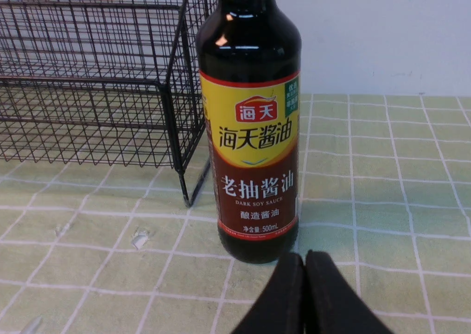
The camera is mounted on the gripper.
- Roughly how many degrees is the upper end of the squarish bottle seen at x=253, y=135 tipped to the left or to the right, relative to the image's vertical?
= Left by 3 degrees
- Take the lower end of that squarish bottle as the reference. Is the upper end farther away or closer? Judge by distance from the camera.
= Closer
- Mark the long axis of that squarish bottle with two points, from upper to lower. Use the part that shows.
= x=247, y=0 and x=259, y=263
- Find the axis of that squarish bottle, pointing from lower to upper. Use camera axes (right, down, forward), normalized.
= x=-0.06, y=-0.77, z=-0.63
